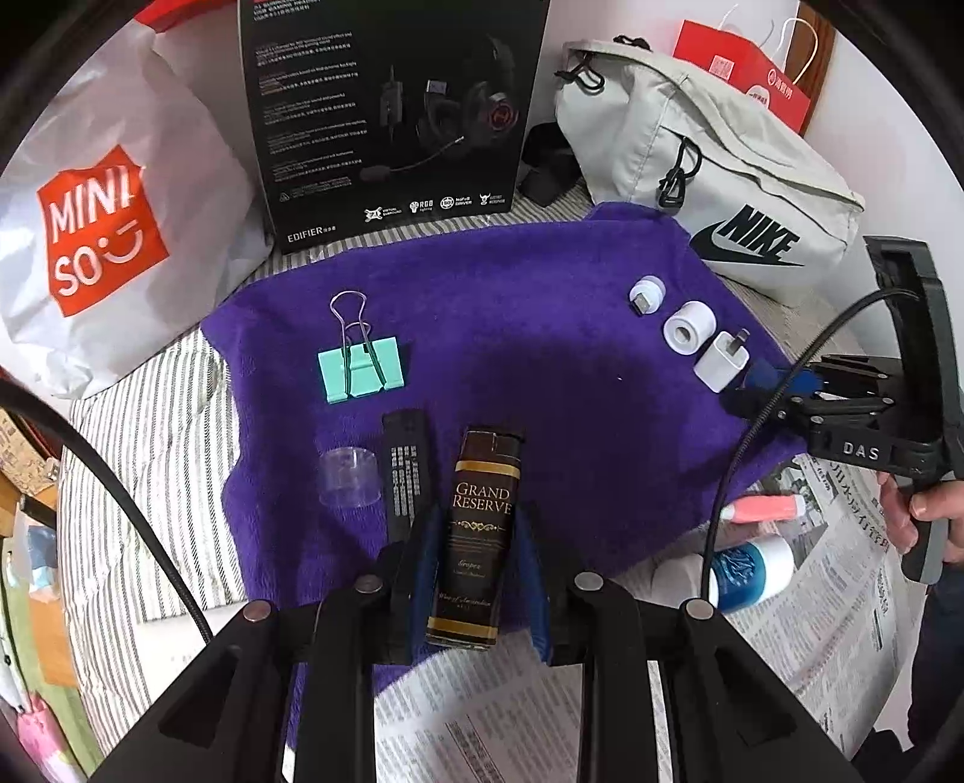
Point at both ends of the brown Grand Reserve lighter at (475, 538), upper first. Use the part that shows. (490, 428) and (458, 648)
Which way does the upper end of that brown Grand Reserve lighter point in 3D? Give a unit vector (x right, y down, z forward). x=0.13, y=-0.85, z=0.51
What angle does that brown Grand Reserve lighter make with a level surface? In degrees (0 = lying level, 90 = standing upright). 3°
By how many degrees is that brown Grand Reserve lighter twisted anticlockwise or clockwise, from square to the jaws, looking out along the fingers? clockwise by 11°
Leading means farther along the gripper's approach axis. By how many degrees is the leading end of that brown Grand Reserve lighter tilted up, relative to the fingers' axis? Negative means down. 48
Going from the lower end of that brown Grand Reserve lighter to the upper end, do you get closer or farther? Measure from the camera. farther
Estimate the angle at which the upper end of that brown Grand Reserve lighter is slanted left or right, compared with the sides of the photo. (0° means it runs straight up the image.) right by 8°
